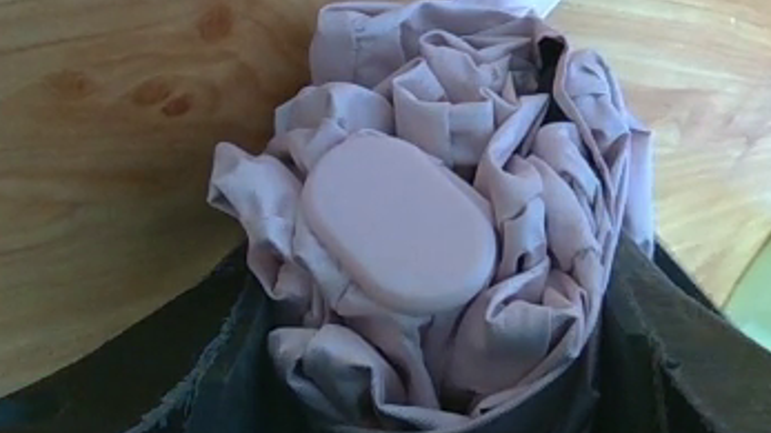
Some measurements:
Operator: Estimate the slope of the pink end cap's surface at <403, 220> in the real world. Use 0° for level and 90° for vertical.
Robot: 85 deg.
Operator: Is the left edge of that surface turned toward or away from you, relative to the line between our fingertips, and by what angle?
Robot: 1 deg toward me.
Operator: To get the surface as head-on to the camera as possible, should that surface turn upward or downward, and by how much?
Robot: Turn it 26 deg downward.
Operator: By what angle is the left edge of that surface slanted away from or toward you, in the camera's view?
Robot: 1 deg away from me.
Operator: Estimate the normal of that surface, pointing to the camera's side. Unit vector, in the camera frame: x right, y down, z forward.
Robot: [-0.03, -0.44, -0.90]
